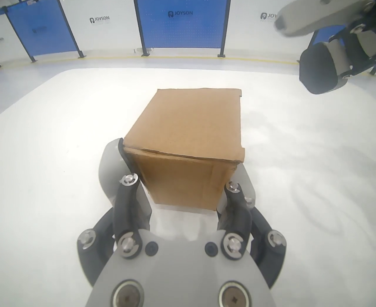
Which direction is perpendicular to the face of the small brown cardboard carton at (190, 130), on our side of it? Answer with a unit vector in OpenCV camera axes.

x=-0.08, y=-0.66, z=-0.75

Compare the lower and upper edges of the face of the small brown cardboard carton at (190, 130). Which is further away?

The upper edge

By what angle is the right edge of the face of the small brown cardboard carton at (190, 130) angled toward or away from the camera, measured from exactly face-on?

7° toward the camera

